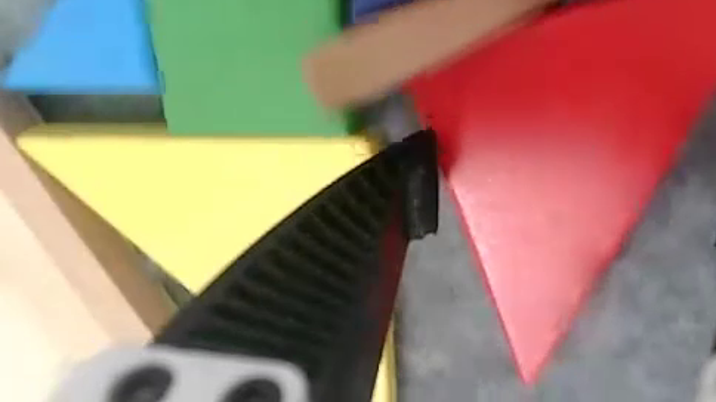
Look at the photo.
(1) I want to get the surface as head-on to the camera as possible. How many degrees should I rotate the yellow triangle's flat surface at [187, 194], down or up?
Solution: Turn it 28° up
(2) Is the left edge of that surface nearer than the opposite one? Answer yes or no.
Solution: No
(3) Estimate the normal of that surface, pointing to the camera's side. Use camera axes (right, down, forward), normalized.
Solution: x=-0.27, y=0.43, z=-0.86
